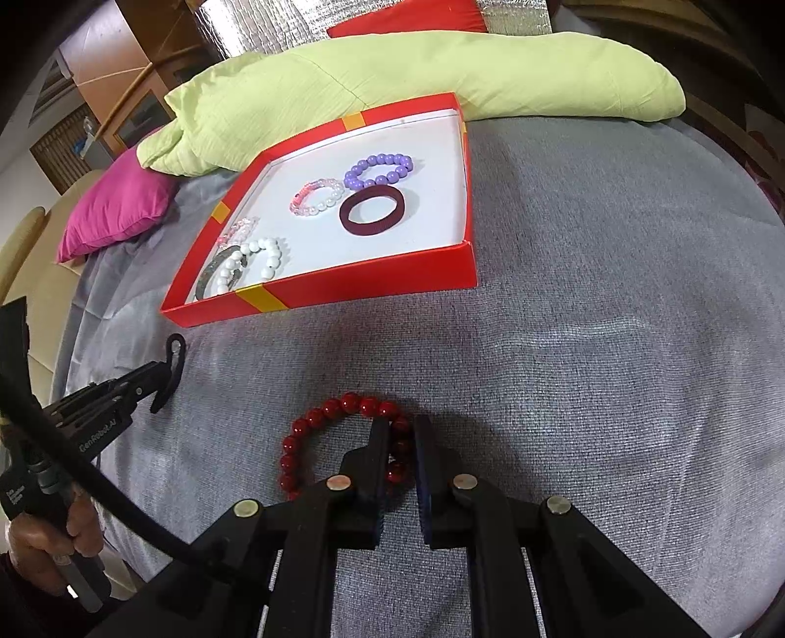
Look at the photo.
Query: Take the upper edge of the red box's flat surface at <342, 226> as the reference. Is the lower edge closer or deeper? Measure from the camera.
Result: Closer.
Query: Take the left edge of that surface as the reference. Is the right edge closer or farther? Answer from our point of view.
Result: Closer.
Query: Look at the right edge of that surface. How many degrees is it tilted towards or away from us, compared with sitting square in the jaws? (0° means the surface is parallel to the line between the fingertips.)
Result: 18 degrees towards.
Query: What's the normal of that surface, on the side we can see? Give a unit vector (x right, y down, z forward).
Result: (-0.31, -0.52, -0.79)
